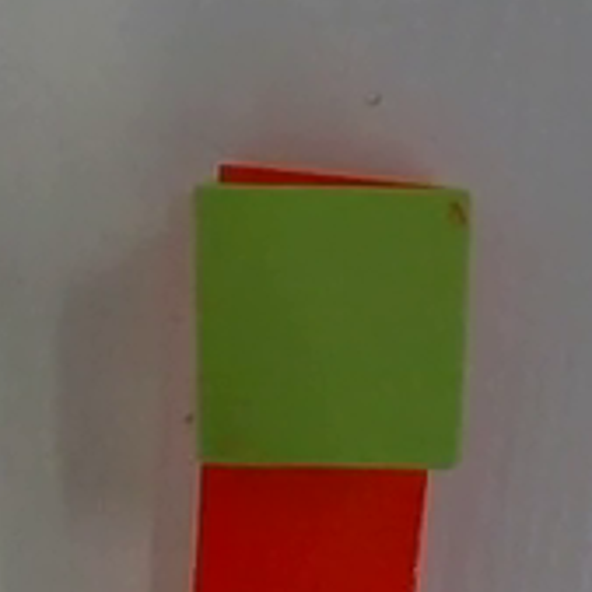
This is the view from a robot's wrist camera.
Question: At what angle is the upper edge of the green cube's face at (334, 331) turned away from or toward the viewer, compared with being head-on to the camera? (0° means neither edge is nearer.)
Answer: 6° toward the viewer

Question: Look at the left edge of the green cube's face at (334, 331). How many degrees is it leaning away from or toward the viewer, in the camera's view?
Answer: 0°

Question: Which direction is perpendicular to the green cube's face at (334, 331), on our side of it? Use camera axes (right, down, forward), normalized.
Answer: x=-0.03, y=0.08, z=-1.00

